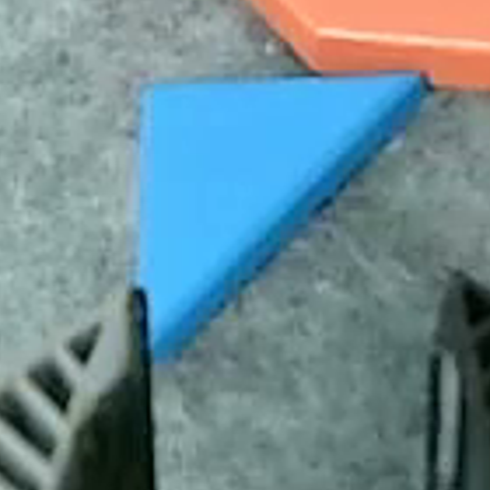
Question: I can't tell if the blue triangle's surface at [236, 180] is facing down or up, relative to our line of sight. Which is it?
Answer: up

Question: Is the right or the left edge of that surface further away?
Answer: the left edge

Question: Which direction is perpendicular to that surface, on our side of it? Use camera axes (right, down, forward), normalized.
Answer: [-0.19, -0.40, -0.90]

